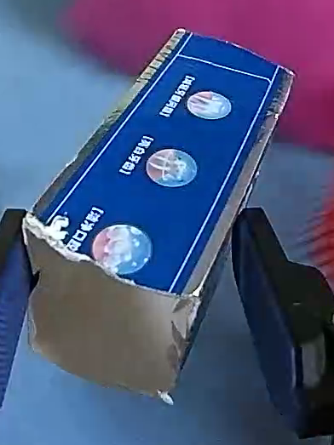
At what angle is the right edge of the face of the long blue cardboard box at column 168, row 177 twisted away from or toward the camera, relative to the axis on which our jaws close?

2° toward

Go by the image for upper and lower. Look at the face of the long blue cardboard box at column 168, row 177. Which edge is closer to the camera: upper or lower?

lower

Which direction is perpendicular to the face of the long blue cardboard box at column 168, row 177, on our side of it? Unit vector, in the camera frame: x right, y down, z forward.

x=0.03, y=-0.61, z=-0.79

